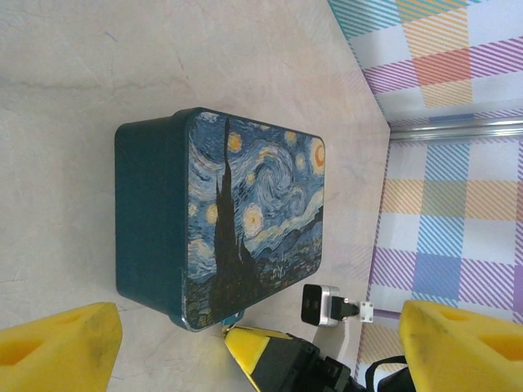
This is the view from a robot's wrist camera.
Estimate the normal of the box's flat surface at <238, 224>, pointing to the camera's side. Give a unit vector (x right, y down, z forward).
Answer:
[0.81, 0.05, -0.59]
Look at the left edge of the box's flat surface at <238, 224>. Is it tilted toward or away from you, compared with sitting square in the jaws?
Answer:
toward
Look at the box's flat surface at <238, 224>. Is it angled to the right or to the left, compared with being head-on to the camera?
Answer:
right
